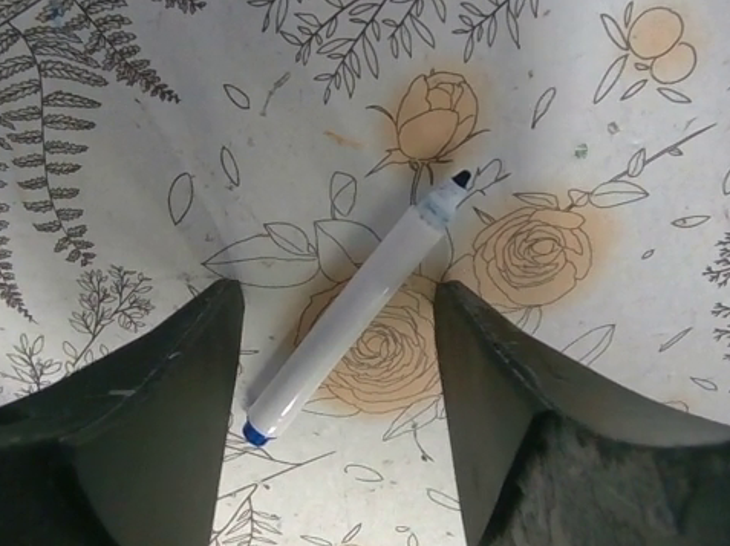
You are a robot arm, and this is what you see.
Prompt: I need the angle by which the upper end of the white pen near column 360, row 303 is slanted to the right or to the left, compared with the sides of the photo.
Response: to the right by 39 deg

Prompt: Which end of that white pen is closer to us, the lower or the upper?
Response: the upper end

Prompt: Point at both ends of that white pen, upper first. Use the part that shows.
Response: column 466, row 170 and column 249, row 440

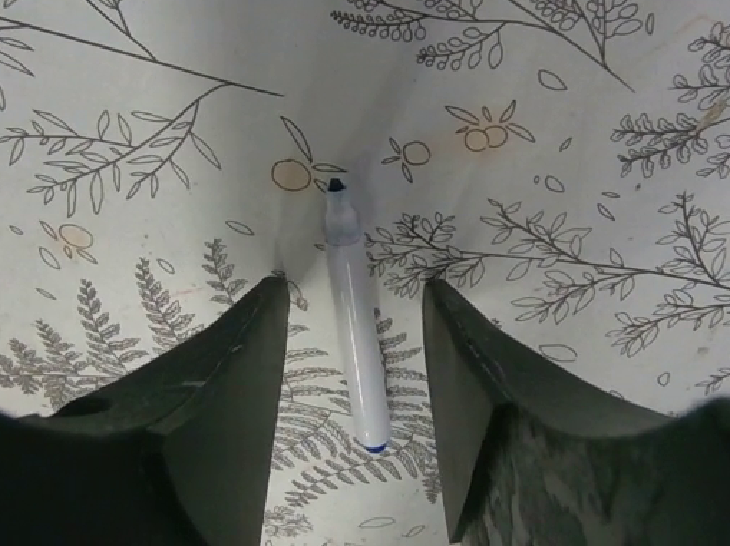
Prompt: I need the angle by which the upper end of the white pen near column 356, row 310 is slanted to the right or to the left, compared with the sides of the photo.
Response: to the left by 8 deg

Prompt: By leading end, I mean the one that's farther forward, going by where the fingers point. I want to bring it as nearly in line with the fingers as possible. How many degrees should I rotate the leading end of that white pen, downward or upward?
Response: turn it downward by 70 deg

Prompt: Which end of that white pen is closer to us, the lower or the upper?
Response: the upper end

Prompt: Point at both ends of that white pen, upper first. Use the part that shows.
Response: column 336, row 177 and column 377, row 452

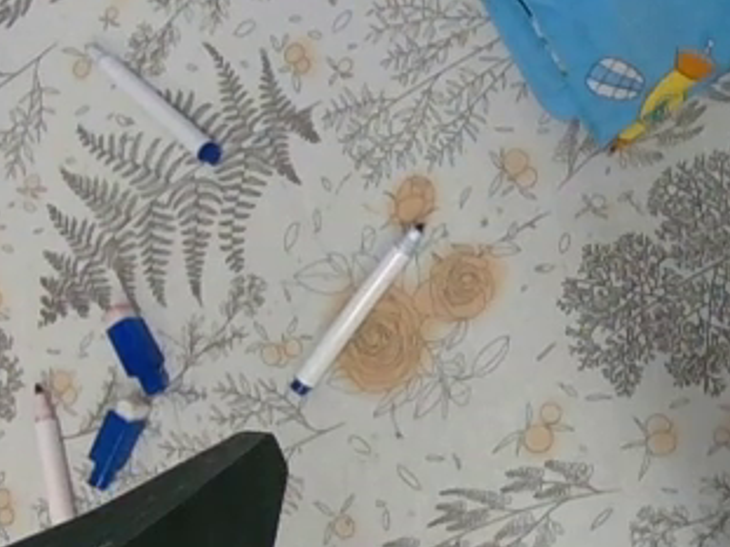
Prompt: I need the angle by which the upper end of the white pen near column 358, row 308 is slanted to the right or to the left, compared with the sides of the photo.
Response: to the right by 37 deg

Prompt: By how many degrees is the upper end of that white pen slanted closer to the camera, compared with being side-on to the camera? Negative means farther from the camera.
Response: 9

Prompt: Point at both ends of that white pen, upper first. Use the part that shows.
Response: column 421, row 226 and column 294, row 393

